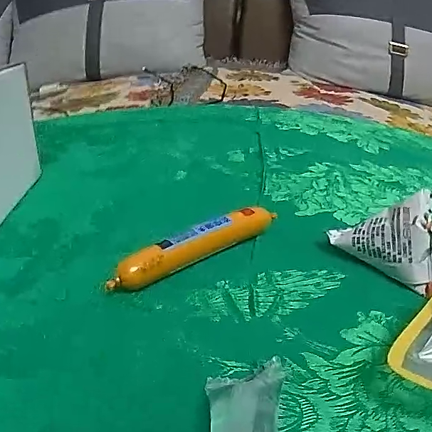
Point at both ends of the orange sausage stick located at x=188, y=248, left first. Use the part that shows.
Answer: x=105, y=287 and x=274, y=214
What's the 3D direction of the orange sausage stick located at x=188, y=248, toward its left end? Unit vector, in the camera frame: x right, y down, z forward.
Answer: [-0.76, 0.30, -0.57]
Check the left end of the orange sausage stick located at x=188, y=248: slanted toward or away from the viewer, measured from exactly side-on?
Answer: Toward
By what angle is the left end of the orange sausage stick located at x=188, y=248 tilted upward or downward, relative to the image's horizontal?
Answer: Down by 24 degrees
